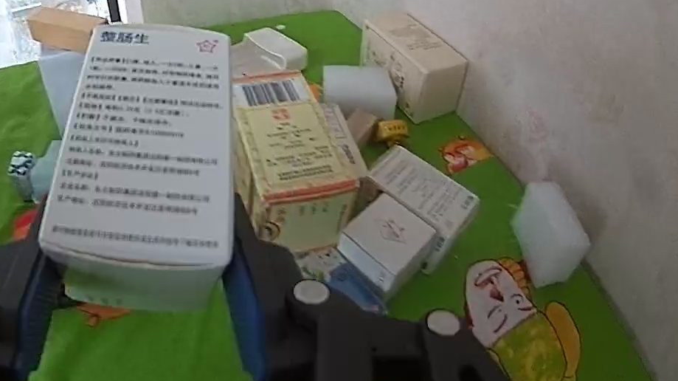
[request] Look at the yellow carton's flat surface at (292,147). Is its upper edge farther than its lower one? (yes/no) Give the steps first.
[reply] Normal (right, down, forward): (0.18, -0.65, -0.74)
Result: yes
